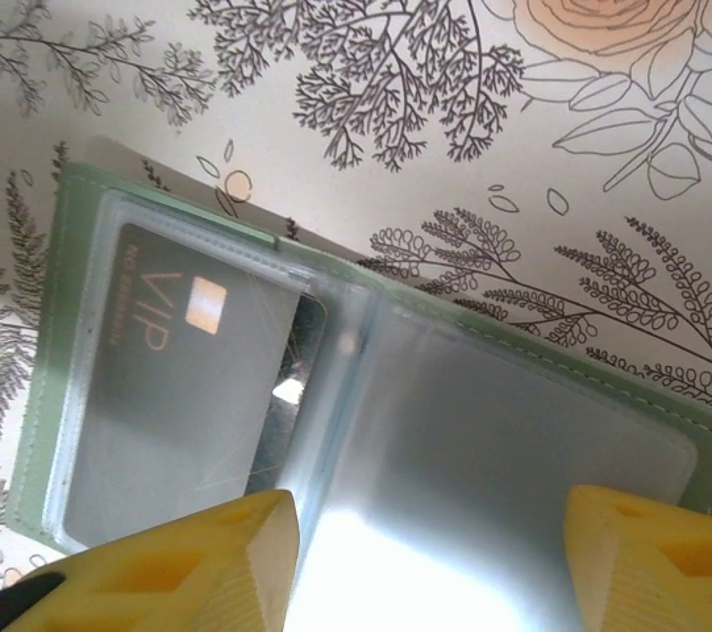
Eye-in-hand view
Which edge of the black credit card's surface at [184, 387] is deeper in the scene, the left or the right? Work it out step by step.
Normal (right, down, forward): x=-0.40, y=0.16, z=-0.90
Result: left

